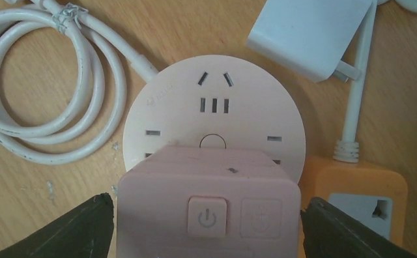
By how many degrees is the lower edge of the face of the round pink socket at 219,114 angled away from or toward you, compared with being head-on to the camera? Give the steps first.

Normal (right, down, forward): [-0.04, 0.07, -1.00]
Result: 1 degree away

